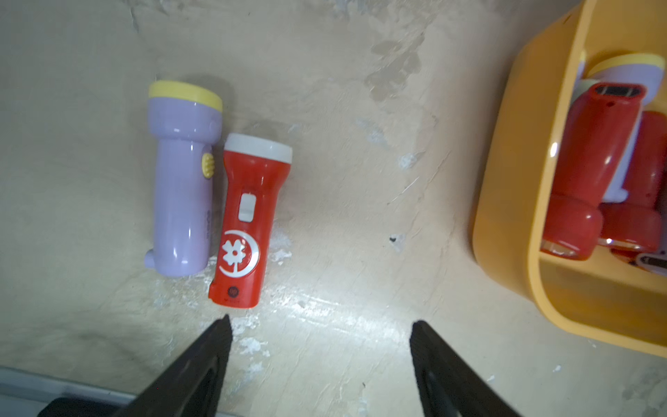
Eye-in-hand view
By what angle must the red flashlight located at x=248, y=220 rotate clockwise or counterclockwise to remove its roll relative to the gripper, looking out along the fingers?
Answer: Turn it 11 degrees CCW.
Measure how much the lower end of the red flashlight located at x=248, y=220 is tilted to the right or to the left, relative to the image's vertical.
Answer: 7 degrees left.
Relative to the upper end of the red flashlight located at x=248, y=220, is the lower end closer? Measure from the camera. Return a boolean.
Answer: False
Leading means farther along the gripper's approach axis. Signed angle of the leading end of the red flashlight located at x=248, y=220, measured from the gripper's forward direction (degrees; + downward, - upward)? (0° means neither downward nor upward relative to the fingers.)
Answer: -71
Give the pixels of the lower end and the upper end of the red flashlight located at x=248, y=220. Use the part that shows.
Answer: x=237, y=308 and x=259, y=137
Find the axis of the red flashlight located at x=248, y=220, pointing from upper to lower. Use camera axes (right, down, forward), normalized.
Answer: [-0.18, 0.97, 0.14]
